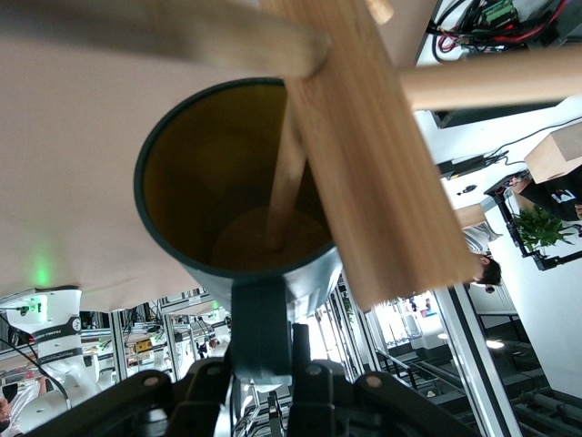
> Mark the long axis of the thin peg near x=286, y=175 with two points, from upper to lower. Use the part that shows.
x=298, y=98 and x=274, y=249
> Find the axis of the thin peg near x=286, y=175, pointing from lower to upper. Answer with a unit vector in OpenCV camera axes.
[0.10, -0.42, -0.90]
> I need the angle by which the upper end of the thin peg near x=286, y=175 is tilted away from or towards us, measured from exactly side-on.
towards by 62°
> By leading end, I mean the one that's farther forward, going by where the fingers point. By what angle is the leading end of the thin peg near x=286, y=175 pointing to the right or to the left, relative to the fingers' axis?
left by 7°
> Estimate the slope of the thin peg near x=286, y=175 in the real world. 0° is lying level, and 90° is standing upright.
6°
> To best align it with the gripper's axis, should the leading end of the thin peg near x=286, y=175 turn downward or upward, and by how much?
turn it up by 29°
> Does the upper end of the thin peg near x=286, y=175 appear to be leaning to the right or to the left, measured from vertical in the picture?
right
